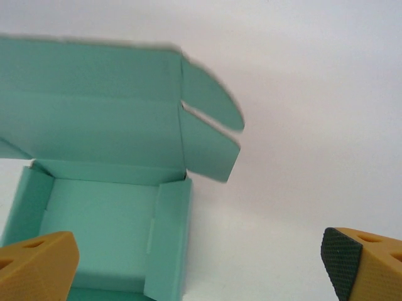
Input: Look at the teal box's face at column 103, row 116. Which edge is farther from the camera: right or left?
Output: Left.
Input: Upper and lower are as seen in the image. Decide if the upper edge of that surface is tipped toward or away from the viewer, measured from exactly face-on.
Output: Toward.
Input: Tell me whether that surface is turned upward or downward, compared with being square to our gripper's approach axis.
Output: Down.
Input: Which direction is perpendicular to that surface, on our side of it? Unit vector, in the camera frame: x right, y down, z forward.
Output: [-0.08, 0.90, -0.43]
